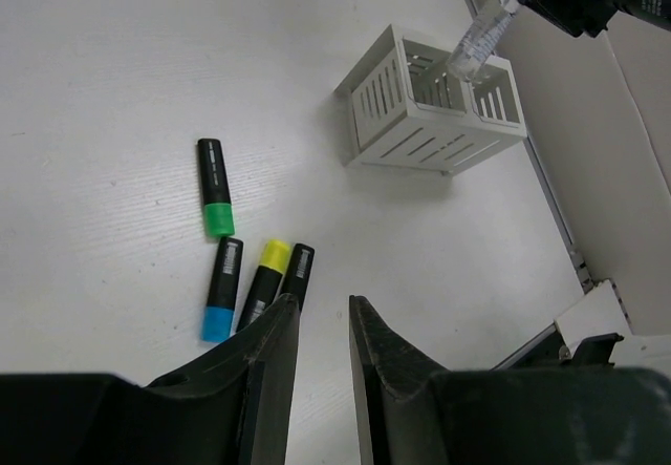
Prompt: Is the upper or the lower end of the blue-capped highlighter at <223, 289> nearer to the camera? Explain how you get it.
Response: Ends: lower <214, 342>; upper <232, 238>
Axis, upper to lower (right, down, forward): [-0.09, 0.93, -0.35]
Result: lower

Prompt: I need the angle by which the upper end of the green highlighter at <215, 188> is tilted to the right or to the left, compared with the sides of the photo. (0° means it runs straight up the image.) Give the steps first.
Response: Ends: upper <209, 138>; lower <220, 237>
Result: left by 6°

